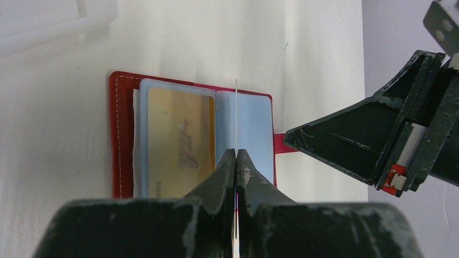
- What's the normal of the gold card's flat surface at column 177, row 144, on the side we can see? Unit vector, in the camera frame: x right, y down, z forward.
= x=0.72, y=-0.03, z=-0.69
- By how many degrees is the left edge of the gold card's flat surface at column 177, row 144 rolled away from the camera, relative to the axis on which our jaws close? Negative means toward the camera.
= -48
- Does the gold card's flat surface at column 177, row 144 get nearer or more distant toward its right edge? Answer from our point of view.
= More distant.
